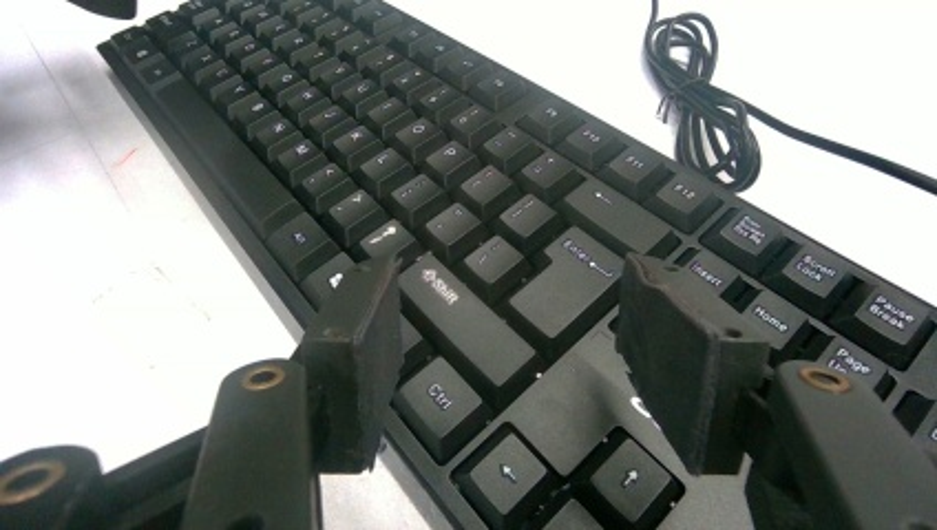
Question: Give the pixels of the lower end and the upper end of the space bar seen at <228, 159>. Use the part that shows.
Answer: <283, 224> and <165, 84>

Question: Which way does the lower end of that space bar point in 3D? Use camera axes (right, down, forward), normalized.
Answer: x=0.65, y=0.58, z=-0.49

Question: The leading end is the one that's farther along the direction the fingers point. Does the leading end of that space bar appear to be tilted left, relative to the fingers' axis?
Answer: yep

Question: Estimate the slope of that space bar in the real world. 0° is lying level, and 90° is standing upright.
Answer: 1 degree

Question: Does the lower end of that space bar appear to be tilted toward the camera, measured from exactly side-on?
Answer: yep

